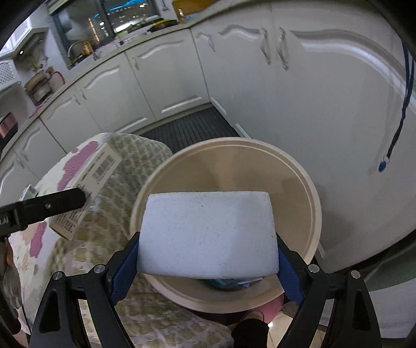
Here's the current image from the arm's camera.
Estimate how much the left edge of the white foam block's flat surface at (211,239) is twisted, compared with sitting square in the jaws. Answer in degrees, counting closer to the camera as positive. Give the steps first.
Normal (right, down, forward): (-0.06, -0.60, -0.80)
Line between the fingertips: (1.00, 0.00, 0.03)
Result: -5
